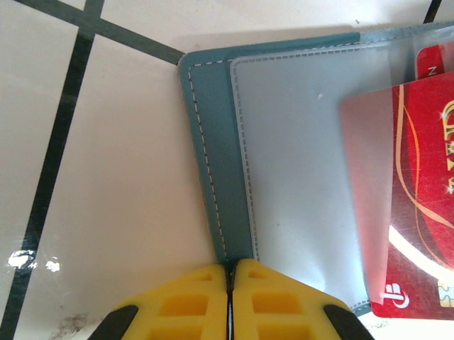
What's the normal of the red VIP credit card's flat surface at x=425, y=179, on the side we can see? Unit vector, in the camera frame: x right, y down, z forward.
x=-0.36, y=0.24, z=-0.90

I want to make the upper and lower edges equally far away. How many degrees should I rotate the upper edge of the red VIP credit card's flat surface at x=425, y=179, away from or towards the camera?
turn it 16 degrees away from the camera

